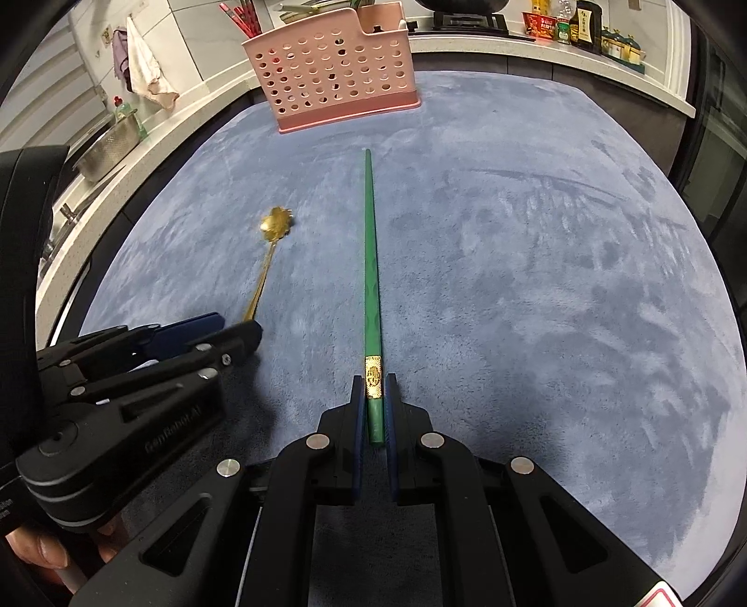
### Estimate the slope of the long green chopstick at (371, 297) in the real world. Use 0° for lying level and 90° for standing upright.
2 degrees

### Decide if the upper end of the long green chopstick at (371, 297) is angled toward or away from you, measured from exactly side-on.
Away from me

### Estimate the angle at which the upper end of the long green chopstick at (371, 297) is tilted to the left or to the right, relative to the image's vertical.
To the left by 1 degree

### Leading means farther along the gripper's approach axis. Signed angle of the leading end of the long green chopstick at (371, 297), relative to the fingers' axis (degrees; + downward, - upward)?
-43

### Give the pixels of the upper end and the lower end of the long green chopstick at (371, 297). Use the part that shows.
(368, 149) and (375, 445)

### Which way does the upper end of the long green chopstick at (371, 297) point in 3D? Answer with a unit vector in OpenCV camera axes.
[-0.02, -0.83, 0.56]

